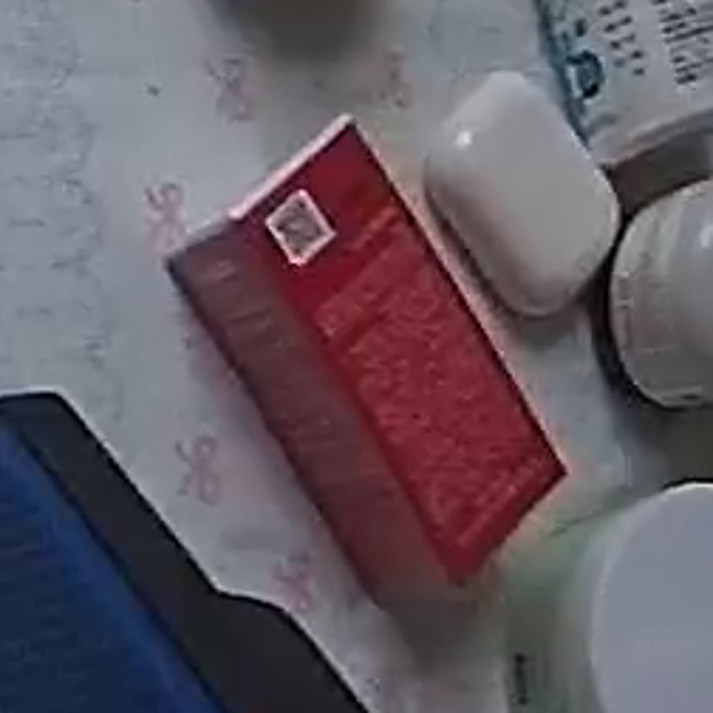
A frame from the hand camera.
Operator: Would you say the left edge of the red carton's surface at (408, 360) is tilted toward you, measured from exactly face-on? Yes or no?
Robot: Yes.
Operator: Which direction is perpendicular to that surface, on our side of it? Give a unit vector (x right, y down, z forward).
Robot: [0.48, -0.15, -0.86]
